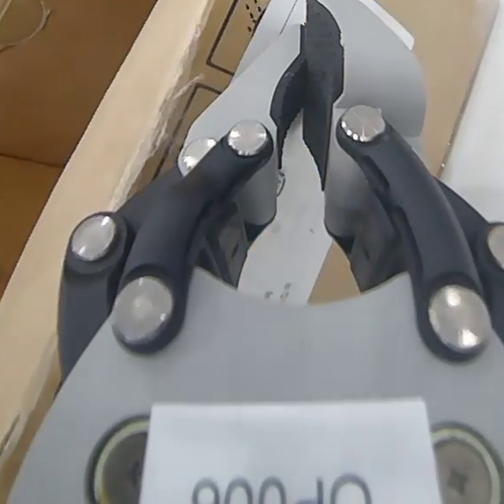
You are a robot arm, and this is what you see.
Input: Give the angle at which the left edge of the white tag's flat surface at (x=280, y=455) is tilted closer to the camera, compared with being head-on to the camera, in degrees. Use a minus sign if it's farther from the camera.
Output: -2
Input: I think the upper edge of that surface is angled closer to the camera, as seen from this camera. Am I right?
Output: No.
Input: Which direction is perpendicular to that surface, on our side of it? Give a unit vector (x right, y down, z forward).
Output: (-0.08, -0.52, -0.85)
